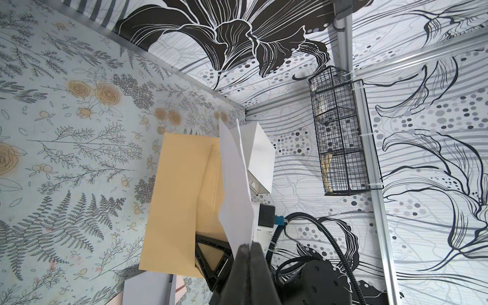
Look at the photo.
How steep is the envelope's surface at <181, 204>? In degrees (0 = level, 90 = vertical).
59°

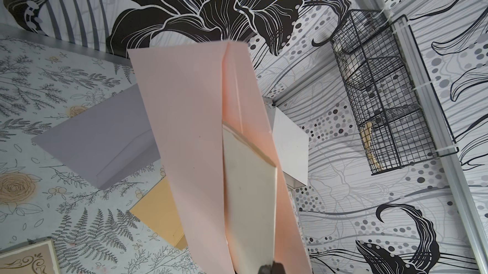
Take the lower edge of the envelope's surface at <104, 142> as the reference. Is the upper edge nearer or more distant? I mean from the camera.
More distant

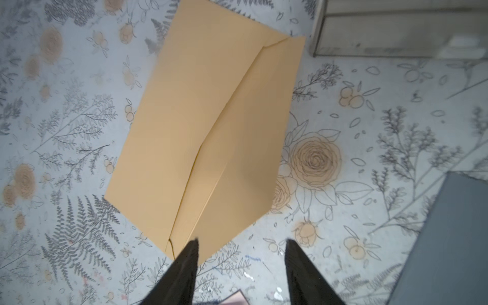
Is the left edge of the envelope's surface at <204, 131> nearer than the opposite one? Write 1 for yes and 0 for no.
0

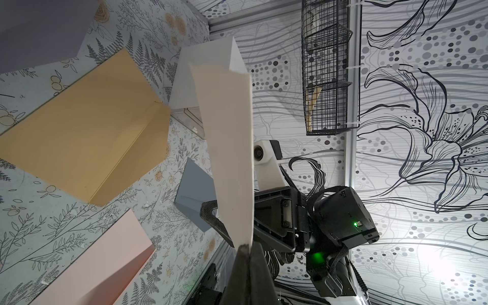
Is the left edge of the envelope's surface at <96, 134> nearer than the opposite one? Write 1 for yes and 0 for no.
1

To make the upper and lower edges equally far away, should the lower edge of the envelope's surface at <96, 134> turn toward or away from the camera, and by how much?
Turn it 4° away from the camera

